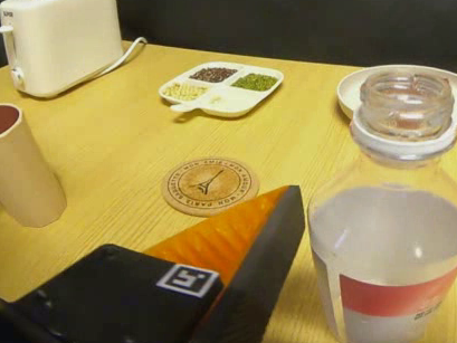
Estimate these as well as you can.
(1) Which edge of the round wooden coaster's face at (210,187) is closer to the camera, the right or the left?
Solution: Right
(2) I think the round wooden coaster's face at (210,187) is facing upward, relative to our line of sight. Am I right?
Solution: Yes
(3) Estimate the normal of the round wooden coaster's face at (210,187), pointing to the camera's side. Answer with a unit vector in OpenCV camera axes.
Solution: [-0.21, -0.75, -0.63]
